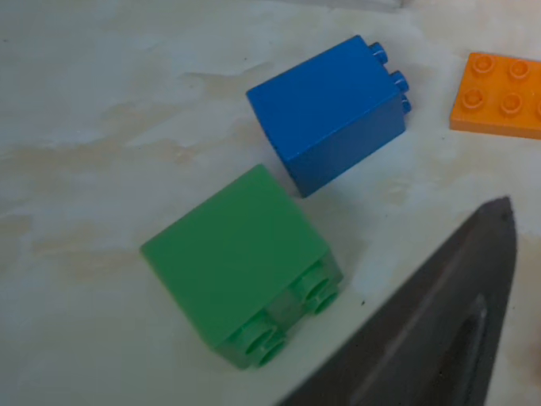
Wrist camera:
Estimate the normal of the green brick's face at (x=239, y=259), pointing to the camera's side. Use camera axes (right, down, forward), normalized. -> x=-0.22, y=-0.35, z=-0.91
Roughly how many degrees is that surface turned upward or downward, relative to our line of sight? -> 18° upward
